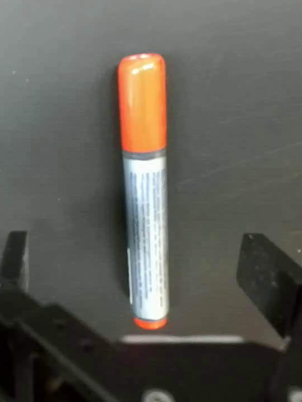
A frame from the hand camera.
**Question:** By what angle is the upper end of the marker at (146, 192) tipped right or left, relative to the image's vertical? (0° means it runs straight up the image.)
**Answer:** 2° left

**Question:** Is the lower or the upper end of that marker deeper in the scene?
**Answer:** lower

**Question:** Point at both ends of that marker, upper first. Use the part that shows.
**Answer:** (142, 53) and (150, 329)

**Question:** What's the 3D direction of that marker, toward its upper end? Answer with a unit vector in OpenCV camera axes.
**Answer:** x=-0.02, y=-0.89, z=-0.45

